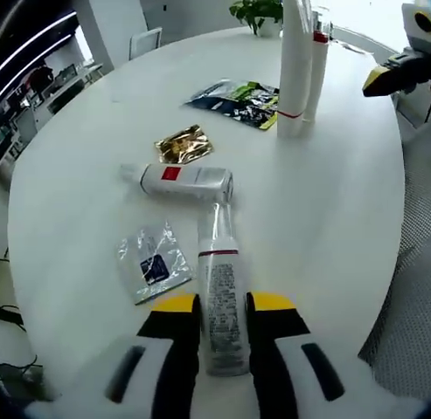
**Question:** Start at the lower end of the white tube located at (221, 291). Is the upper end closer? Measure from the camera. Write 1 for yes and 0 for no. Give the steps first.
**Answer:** Ends: upper (214, 203); lower (228, 376)
Axis, lower to upper (right, down, forward): [-0.05, -0.81, 0.58]
Result: 0

